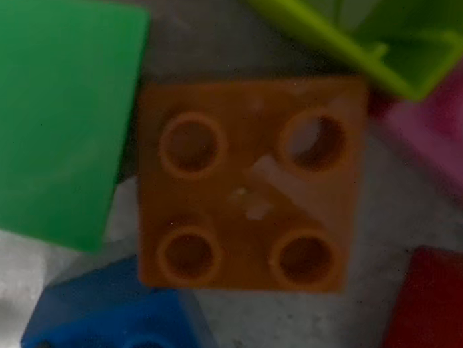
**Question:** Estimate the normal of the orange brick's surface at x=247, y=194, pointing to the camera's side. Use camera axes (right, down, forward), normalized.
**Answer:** x=0.22, y=0.21, z=-0.95

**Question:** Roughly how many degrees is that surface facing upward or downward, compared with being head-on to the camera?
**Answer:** Down by 15 degrees

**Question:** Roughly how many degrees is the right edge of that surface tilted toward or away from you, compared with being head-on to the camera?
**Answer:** Away by 15 degrees

